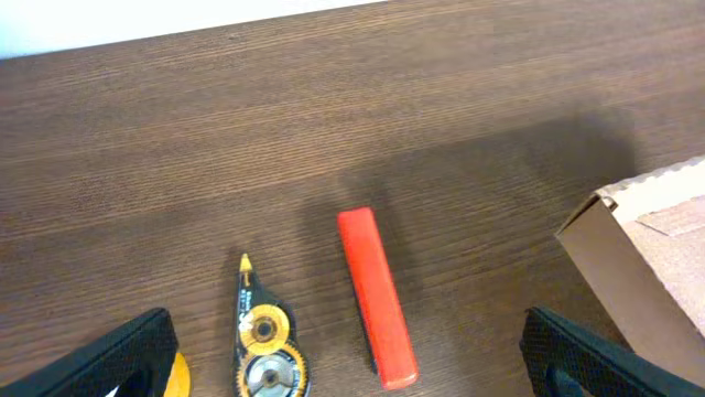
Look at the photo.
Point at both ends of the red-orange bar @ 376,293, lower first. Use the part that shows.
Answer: 401,387 and 353,208
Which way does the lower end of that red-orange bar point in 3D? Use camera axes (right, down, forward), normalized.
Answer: x=0.24, y=0.89, z=-0.39
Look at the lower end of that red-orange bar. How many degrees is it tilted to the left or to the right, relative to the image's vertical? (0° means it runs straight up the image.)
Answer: 15 degrees to the right
